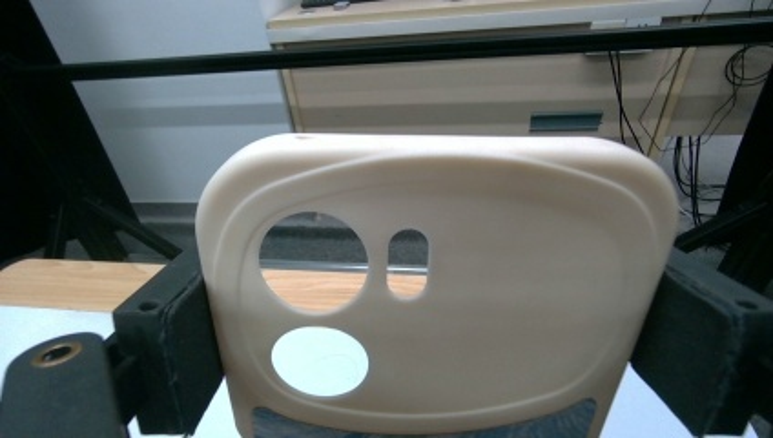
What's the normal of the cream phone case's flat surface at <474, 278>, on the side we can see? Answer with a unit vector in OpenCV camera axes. x=0.00, y=0.37, z=-0.93
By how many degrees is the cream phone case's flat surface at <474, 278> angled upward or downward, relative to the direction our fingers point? Down by 4°.
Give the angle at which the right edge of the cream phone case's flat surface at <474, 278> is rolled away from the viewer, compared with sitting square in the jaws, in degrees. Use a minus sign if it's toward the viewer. -1
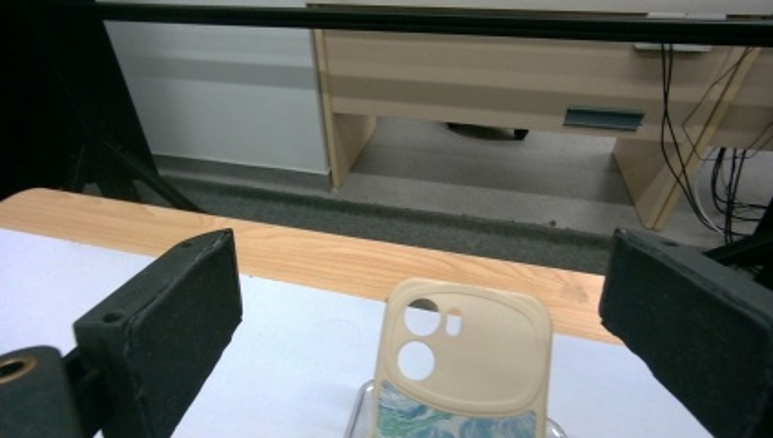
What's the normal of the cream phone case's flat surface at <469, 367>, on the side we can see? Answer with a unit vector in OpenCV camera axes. x=-0.18, y=-0.25, z=-0.95
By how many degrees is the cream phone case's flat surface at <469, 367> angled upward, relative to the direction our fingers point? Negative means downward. 33
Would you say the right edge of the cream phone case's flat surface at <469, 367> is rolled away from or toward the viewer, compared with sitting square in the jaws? Toward.
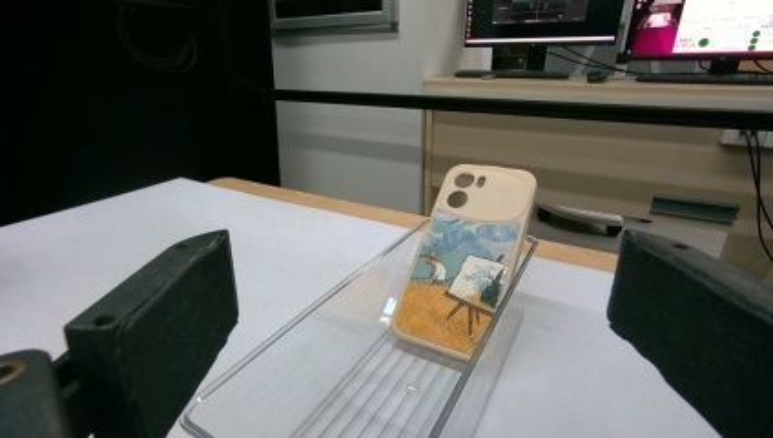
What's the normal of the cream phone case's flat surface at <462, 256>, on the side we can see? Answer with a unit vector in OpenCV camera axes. x=-0.32, y=-0.52, z=-0.79
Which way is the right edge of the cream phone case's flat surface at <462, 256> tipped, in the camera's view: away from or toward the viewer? Toward.
